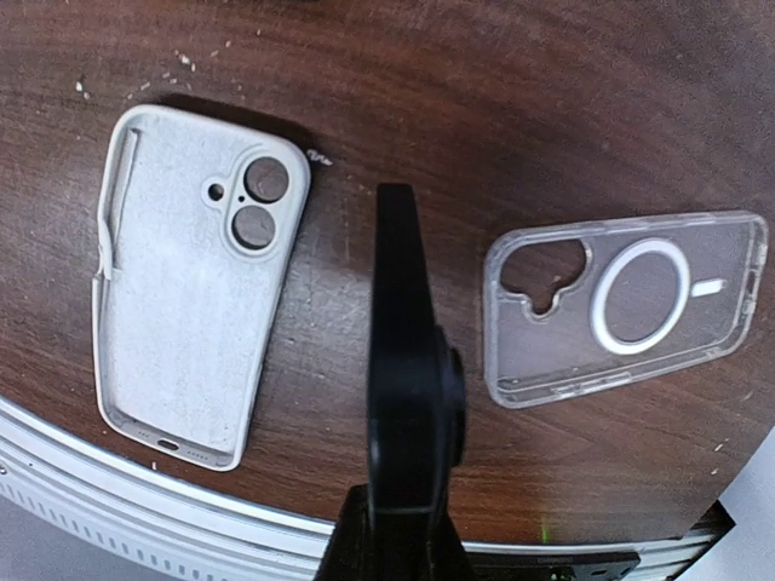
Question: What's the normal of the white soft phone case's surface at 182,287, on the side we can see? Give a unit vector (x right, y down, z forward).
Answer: x=0.04, y=0.37, z=-0.93

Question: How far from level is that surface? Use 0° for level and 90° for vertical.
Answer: 1 degree.

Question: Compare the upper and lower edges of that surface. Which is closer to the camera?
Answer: Upper.

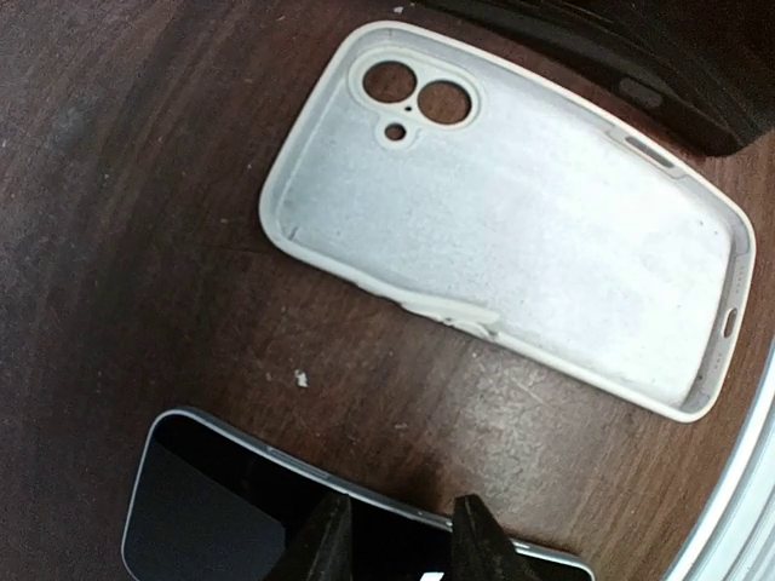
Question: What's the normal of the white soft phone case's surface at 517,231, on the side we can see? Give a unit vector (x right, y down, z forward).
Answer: x=0.04, y=-0.07, z=-1.00

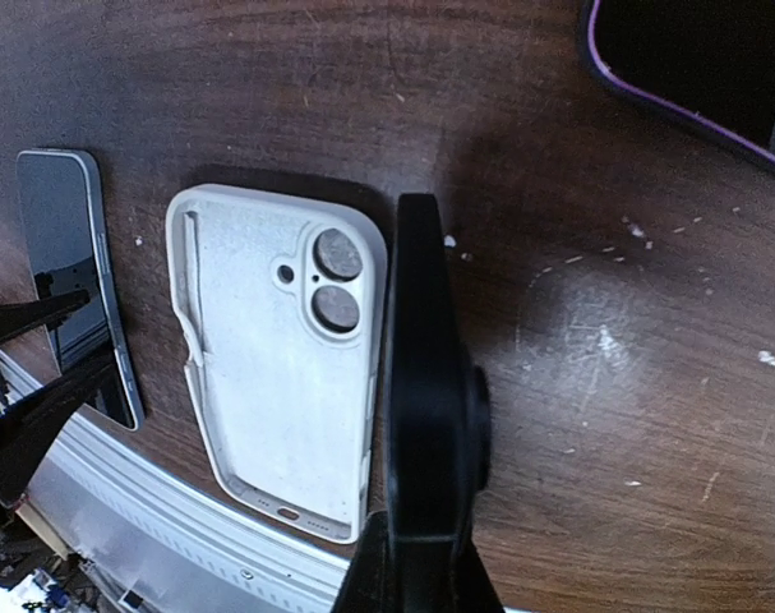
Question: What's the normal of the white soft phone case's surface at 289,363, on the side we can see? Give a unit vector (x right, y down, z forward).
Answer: x=-0.30, y=0.45, z=-0.84

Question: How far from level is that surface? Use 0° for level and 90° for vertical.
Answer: 1 degree.

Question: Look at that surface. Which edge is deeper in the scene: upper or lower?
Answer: Lower.

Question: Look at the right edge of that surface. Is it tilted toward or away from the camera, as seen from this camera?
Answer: Toward.

